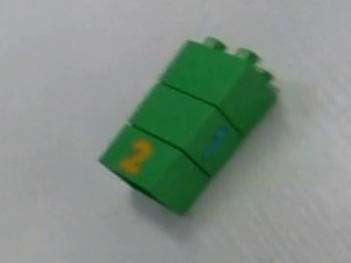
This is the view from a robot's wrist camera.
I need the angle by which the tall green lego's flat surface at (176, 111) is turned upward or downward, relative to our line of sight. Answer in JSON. {"direction": "up", "degrees": 23}
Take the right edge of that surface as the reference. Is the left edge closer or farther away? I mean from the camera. farther away
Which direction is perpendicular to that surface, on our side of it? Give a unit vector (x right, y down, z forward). (-0.39, -0.34, -0.85)
